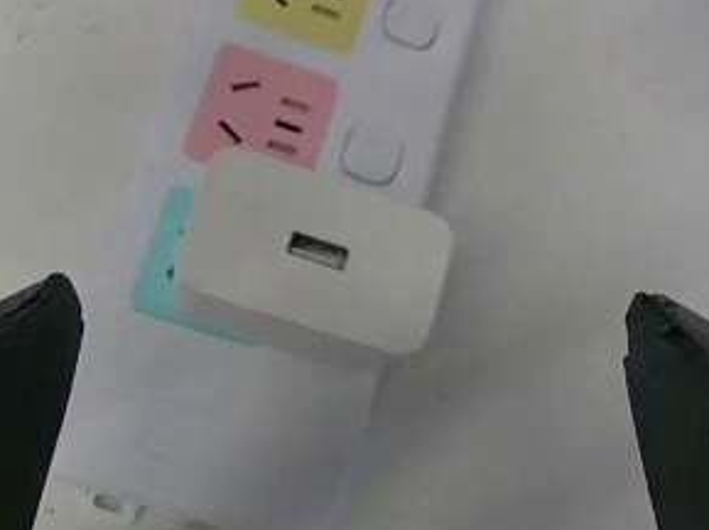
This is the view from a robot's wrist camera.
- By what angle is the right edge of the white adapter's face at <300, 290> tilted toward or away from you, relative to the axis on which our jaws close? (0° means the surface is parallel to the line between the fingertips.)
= 13° away from me.
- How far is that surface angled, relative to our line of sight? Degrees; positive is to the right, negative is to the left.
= 8
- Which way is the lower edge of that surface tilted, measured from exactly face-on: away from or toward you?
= Toward me.
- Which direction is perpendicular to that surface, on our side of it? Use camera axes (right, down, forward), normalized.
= [0.19, -0.17, -0.97]
